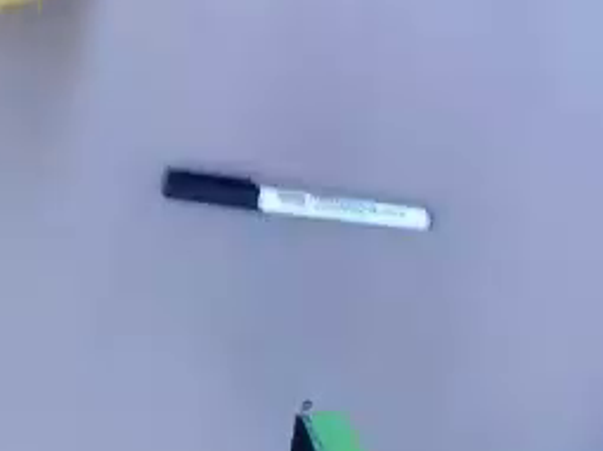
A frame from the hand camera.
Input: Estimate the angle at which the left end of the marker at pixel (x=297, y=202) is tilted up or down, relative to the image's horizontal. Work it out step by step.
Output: Ends: left (x=163, y=183); right (x=431, y=222)
Result: up by 8 degrees
